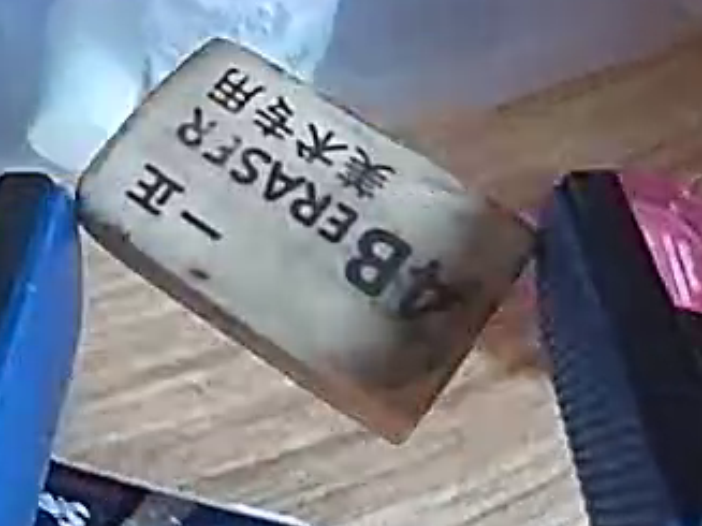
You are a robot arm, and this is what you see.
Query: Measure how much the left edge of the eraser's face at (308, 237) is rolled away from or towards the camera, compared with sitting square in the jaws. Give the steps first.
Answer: Normal (right, down, forward): x=0.02, y=-0.30, z=-0.95
Line between the fingertips: x=1.00, y=0.00, z=0.04
Result: 1° away
